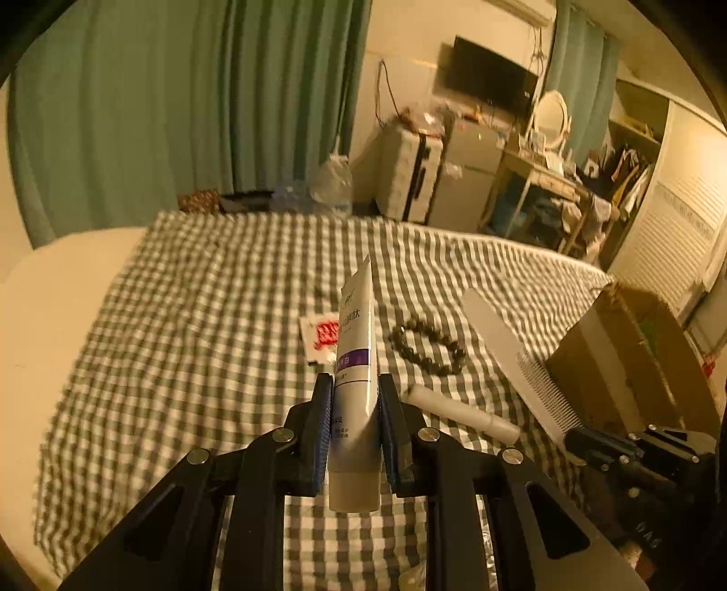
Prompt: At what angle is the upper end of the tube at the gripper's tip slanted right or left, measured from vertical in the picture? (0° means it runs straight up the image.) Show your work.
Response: Ends: upper [359, 256]; lower [353, 512]
Result: 1° right.

